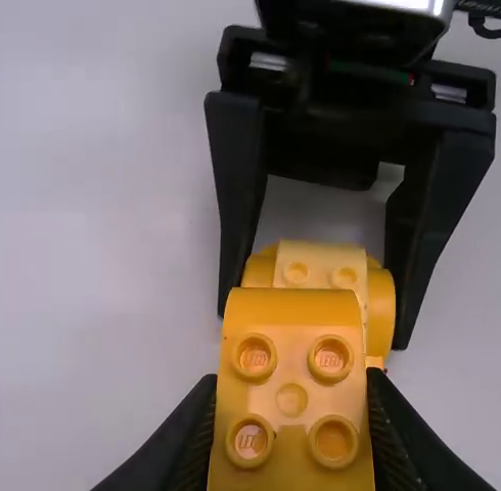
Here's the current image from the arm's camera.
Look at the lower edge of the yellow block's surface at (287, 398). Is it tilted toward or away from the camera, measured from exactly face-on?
Toward the camera
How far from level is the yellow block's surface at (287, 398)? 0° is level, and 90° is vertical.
2°
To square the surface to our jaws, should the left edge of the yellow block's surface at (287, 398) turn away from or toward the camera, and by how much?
Turn it away from the camera by 1°
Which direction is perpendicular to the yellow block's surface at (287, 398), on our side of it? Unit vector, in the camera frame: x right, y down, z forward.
(-0.08, -0.51, -0.86)
